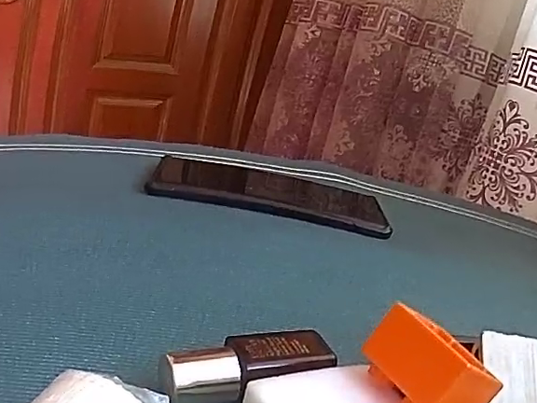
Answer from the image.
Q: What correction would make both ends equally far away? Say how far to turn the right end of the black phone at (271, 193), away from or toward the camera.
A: turn it toward the camera by 6 deg
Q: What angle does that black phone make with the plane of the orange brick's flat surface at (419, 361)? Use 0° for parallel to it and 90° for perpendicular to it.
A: 50 deg
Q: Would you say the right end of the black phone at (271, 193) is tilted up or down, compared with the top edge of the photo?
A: down
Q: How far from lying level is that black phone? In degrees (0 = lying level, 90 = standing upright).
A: 1 deg
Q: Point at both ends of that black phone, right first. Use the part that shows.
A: (394, 223) and (146, 173)
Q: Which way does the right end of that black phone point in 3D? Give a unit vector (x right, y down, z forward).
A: x=0.97, y=0.21, z=0.10
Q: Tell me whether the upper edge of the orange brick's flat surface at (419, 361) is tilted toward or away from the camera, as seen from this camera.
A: away
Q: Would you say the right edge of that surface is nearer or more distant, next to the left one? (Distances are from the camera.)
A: nearer
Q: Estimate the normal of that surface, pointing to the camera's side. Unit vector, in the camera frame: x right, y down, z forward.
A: x=-0.65, y=-0.32, z=-0.69
